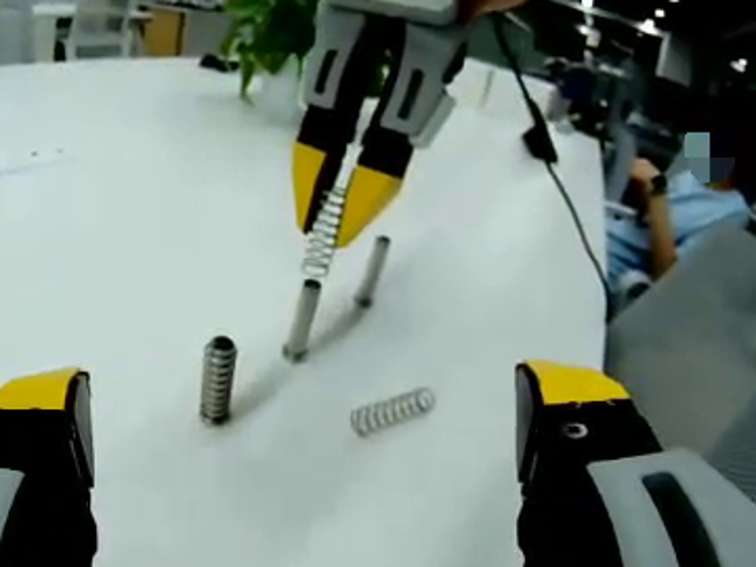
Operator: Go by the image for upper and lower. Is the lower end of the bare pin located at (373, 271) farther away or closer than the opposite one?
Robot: Farther away.
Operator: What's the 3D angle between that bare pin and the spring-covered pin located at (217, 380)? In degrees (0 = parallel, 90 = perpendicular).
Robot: 2 degrees.
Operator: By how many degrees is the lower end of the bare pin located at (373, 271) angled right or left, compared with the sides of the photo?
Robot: Left by 19 degrees.
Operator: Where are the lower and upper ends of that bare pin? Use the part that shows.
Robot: (360, 307) and (385, 235)
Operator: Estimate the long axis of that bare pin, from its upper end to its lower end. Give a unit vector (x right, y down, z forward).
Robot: x=-0.29, y=0.80, z=0.52
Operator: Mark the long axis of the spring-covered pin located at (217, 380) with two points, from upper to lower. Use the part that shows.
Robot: (222, 336) and (213, 424)
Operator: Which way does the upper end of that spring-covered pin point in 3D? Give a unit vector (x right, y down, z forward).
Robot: x=0.25, y=-0.82, z=-0.52
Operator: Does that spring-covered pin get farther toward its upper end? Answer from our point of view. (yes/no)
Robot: No.
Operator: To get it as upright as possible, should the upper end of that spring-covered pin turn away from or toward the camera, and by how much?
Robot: Turn it toward the camera by 1 degree.
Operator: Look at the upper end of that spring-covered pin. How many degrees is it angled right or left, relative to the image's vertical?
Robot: Right by 5 degrees.
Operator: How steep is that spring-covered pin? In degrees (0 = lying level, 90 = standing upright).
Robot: 89 degrees.
